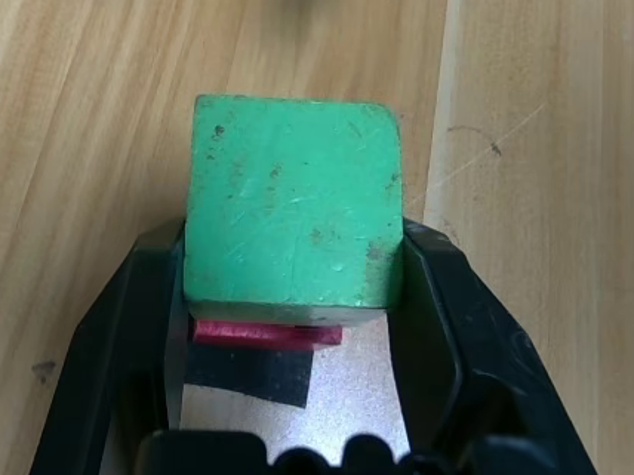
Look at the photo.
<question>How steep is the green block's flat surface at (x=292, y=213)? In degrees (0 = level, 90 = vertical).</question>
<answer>5 deg</answer>
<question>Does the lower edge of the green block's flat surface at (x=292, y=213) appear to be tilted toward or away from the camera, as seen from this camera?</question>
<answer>toward the camera</answer>
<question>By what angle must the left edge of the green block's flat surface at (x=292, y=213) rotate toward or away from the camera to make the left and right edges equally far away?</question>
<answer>turn it 6 deg away from the camera</answer>
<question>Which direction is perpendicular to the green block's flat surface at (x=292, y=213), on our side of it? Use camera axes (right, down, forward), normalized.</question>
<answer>(0.14, -0.22, -0.96)</answer>
